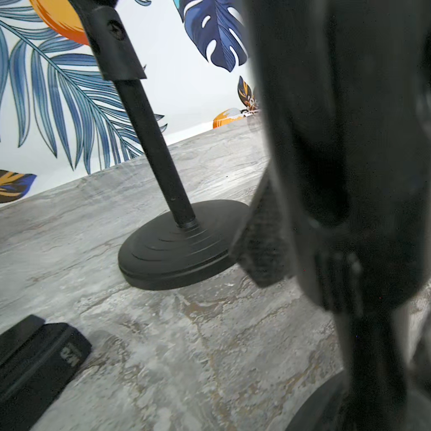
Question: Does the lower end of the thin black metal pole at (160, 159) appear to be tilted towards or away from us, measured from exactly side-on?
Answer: away

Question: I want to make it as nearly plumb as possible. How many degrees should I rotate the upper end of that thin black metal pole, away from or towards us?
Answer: turn it 5° towards us

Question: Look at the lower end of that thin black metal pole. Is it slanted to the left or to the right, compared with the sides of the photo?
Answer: right

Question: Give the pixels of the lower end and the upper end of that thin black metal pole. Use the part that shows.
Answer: (189, 226) and (125, 80)

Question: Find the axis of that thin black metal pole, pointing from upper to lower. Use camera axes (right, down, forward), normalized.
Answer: [0.29, 0.89, 0.35]

